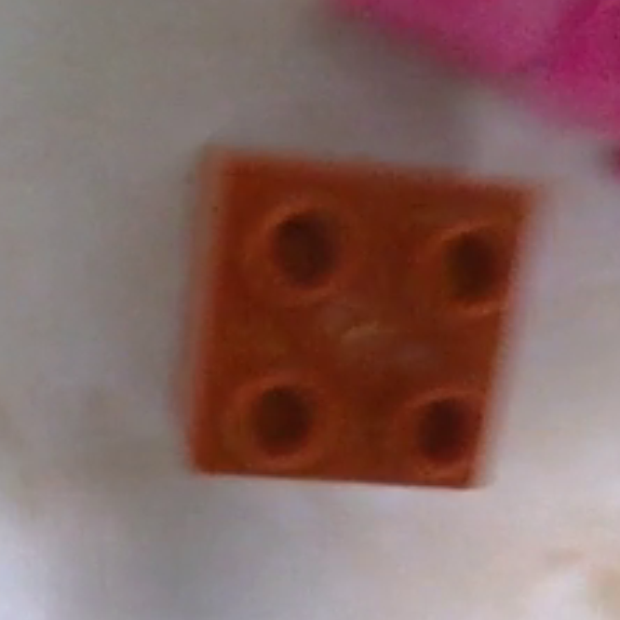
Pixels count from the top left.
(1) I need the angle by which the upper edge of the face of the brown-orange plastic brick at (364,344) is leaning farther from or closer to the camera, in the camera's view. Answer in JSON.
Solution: {"direction": "closer", "degrees": 15}
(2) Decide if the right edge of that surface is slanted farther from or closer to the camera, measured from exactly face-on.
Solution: Farther
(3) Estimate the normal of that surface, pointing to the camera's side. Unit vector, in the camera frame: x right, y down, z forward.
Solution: x=0.19, y=0.22, z=-0.96
